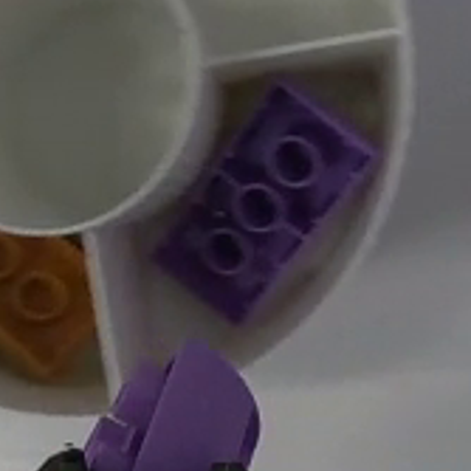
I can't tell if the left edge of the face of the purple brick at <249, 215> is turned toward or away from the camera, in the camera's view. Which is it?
Away.
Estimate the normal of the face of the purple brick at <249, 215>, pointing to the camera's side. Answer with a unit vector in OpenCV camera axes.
[-0.41, 0.06, -0.91]
